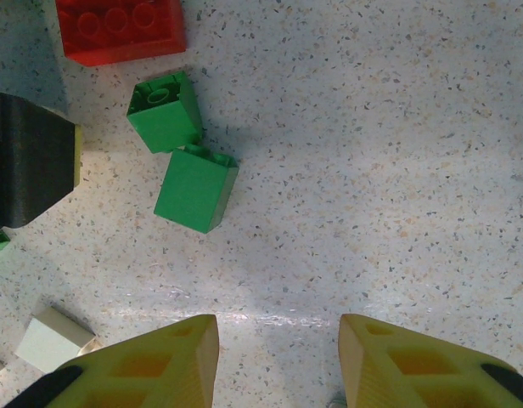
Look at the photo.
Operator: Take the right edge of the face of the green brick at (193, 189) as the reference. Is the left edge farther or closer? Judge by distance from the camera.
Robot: farther
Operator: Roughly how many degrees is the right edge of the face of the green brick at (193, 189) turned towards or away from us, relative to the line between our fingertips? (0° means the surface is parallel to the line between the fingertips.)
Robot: 3° towards
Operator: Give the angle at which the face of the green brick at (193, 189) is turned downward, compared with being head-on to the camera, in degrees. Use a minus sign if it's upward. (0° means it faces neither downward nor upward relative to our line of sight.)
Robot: 5
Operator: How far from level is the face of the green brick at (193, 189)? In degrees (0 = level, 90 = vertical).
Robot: 1°
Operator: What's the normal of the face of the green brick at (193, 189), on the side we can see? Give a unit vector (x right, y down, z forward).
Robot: [-0.10, 0.13, -0.99]
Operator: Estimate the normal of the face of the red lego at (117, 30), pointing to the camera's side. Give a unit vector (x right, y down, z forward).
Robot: [-0.11, 0.04, -0.99]
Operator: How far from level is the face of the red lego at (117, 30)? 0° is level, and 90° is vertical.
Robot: 5°
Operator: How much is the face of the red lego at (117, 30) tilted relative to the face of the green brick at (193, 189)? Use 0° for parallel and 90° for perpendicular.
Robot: 5°
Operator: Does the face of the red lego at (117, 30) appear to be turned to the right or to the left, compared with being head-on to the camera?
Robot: left
